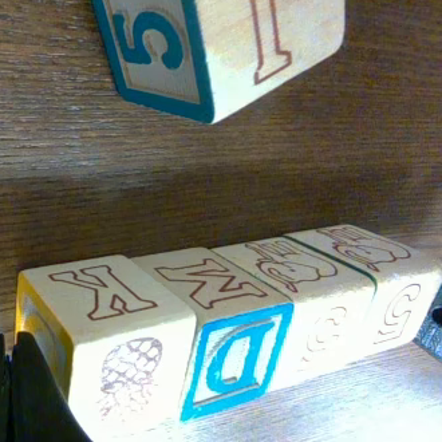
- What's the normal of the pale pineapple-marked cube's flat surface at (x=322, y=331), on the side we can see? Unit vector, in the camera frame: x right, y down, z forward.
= x=0.69, y=0.37, z=-0.62
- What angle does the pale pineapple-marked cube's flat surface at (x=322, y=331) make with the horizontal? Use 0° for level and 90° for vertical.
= 0°
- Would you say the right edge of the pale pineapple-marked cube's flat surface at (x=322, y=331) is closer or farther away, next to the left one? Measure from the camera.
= farther away
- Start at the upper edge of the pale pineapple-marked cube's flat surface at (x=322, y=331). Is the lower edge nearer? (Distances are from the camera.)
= nope
